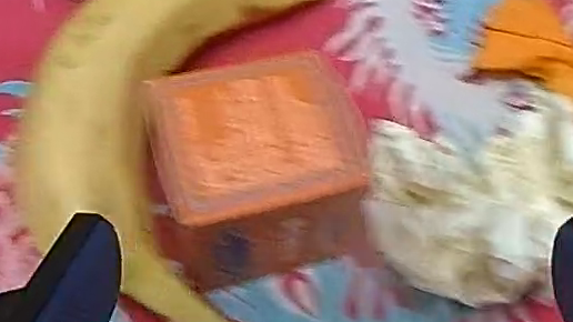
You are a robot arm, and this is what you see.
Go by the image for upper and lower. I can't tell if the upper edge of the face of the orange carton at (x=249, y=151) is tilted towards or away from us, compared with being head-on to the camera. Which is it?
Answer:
Away from us
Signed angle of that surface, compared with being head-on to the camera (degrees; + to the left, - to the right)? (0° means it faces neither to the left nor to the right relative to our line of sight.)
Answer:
-1
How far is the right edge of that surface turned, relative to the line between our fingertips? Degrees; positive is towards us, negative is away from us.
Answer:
-7
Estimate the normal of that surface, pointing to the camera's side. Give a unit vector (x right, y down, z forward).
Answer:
(0.06, -0.50, -0.86)
